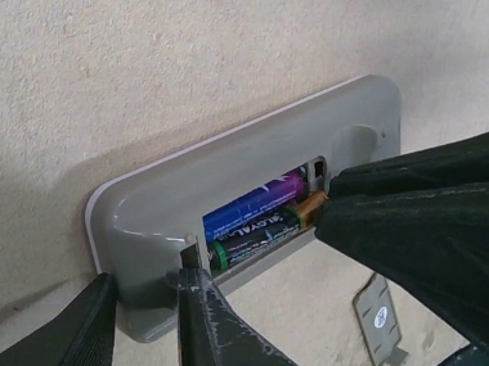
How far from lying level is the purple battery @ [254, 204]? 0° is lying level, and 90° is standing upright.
1 deg
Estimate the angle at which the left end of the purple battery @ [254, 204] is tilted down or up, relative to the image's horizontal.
Down by 28 deg
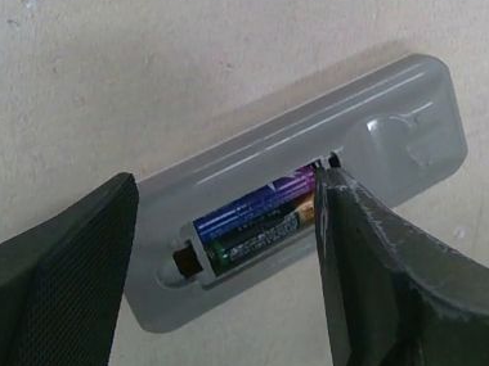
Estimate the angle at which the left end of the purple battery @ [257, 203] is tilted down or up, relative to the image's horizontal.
Down by 26 deg
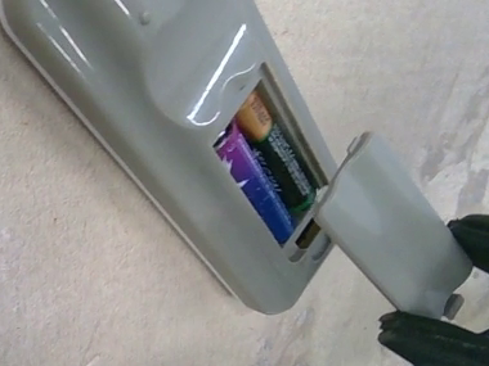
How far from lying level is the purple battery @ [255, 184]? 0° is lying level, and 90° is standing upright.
0 deg
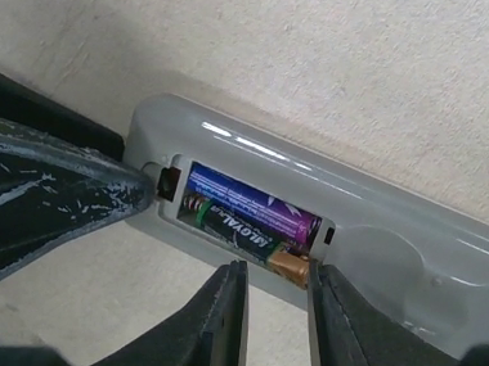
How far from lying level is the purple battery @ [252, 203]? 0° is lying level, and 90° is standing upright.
1 deg
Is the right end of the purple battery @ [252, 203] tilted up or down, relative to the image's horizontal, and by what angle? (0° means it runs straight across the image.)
Down by 26 deg
